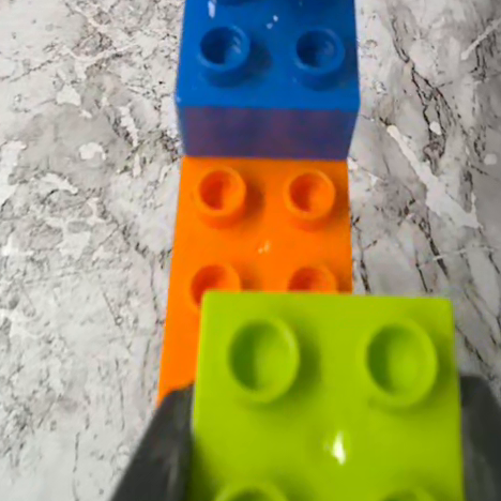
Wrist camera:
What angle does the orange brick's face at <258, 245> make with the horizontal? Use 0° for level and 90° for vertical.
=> 11°
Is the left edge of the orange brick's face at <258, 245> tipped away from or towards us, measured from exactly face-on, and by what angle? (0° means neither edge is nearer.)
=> 10° away
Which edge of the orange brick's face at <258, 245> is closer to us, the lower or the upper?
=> Lower
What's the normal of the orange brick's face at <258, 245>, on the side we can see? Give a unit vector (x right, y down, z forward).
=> x=-0.17, y=-0.27, z=-0.95
